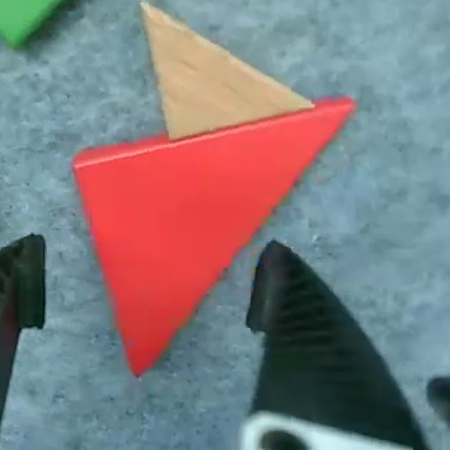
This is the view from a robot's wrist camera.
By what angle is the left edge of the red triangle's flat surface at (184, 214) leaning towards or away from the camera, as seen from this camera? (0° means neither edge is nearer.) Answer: 5 deg towards
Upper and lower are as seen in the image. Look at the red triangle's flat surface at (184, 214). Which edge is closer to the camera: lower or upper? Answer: Upper
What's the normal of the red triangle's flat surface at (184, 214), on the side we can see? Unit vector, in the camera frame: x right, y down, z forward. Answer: (0.14, 0.46, -0.88)
